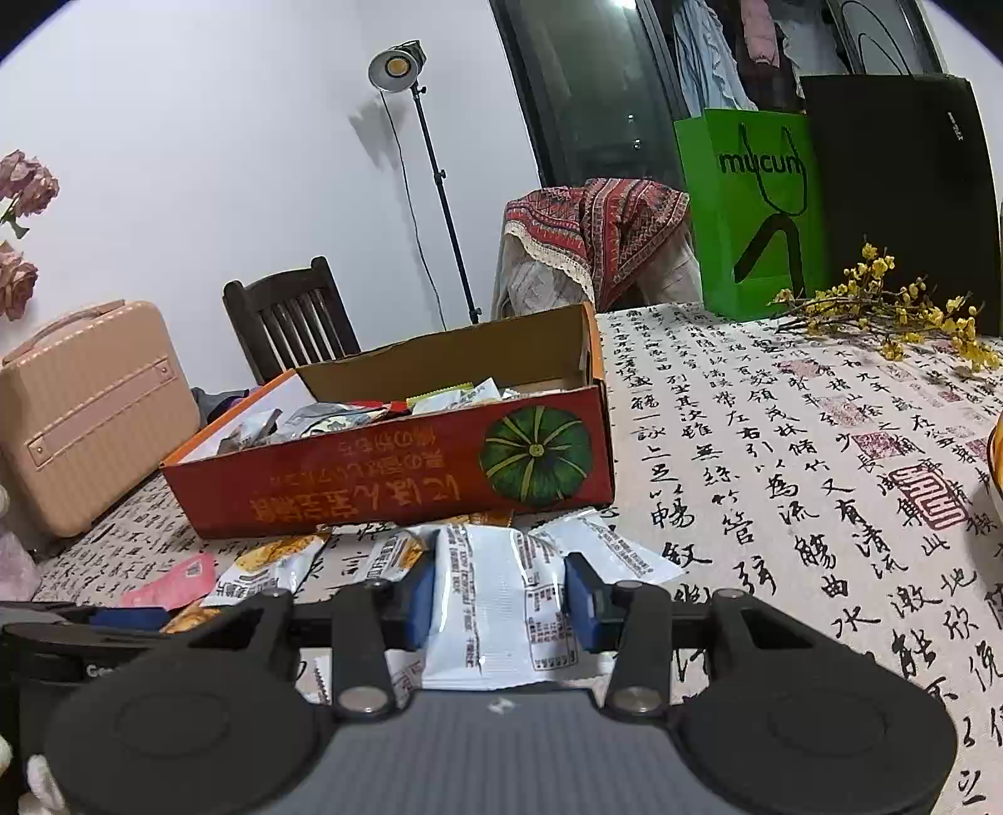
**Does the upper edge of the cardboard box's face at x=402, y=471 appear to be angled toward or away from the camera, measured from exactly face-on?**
Toward.

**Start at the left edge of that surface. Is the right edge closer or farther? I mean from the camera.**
Closer.

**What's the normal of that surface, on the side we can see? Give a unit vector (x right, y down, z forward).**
[-0.12, 0.44, -0.89]

